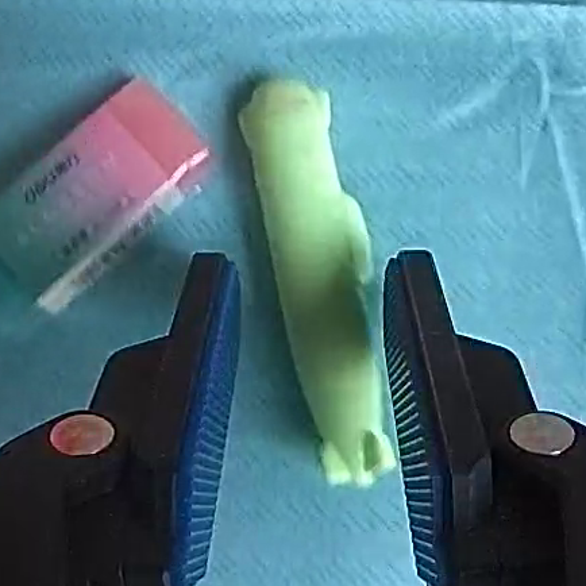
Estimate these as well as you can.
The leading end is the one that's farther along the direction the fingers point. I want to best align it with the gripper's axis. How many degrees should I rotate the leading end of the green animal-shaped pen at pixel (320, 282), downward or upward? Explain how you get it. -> Ends: upper (278, 78); lower (364, 485)
Axis, lower to upper (right, down, forward): (-0.19, -0.97, 0.14)
Fingers: (0.02, -0.51, 0.86)
Result: Turn it downward by 51 degrees
